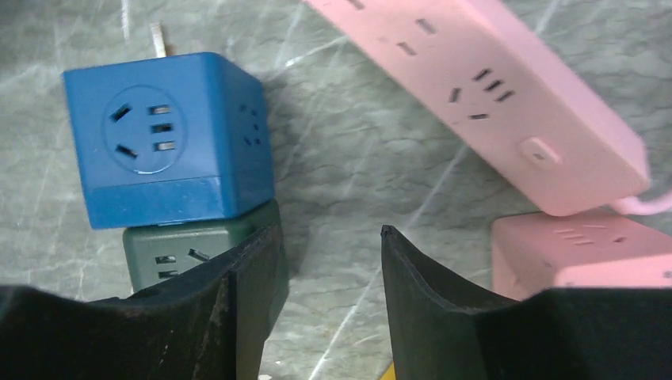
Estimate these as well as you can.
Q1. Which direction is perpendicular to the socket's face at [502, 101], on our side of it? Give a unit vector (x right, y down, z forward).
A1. [-0.46, 0.68, -0.57]

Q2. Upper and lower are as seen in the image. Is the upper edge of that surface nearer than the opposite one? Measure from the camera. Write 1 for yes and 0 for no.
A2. 1

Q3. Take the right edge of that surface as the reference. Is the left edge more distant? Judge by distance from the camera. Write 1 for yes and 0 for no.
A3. 1

